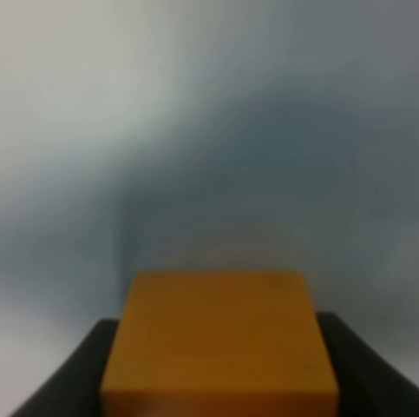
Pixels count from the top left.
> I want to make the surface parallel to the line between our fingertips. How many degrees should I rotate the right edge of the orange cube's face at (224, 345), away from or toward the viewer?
turn it away from the viewer by 3°
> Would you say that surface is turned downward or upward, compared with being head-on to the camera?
upward
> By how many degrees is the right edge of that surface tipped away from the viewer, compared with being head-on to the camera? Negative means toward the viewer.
0
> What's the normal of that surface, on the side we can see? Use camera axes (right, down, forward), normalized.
x=-0.02, y=-0.89, z=-0.45
